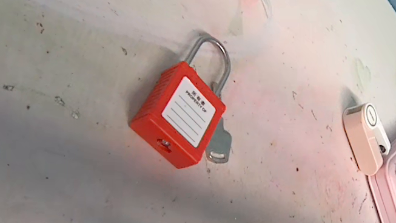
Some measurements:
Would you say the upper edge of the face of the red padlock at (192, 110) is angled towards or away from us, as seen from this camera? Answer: away
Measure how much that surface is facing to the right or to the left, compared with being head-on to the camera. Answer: 39 degrees right
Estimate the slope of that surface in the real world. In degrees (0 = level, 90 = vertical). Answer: 0 degrees
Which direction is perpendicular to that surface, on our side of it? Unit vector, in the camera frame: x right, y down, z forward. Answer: (0.62, -0.24, -0.75)
